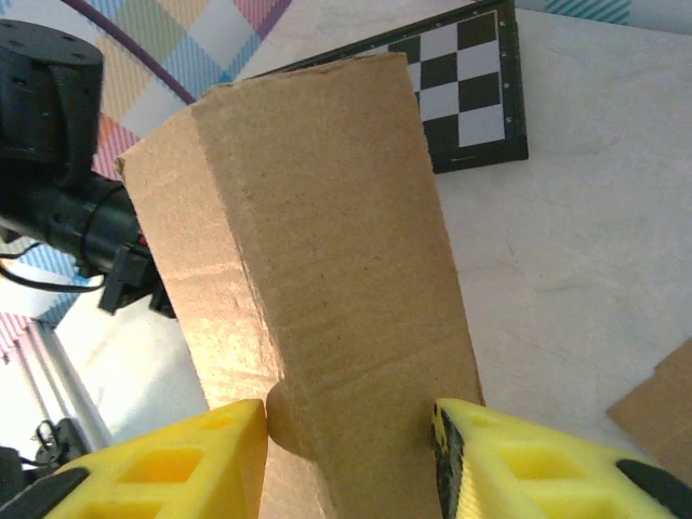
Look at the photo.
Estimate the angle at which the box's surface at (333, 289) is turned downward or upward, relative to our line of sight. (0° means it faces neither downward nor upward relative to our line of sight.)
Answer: down by 3°
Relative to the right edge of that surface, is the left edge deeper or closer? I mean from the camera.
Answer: closer
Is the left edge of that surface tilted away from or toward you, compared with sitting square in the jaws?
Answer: toward
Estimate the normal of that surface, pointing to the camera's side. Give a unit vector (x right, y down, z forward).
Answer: (0.50, -0.01, -0.86)
